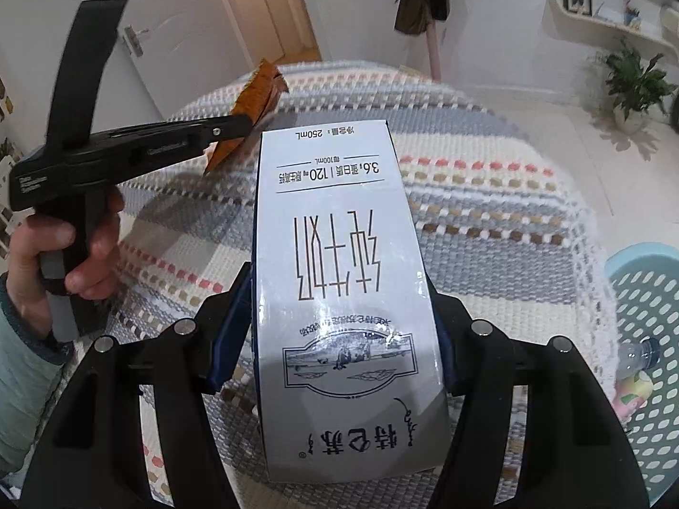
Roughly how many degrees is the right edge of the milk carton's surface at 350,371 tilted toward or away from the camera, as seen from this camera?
0°

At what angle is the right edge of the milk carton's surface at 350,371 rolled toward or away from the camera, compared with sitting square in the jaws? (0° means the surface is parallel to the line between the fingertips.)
Toward the camera by 3°

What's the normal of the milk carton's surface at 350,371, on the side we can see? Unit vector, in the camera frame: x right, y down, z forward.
[-0.04, -0.46, -0.88]

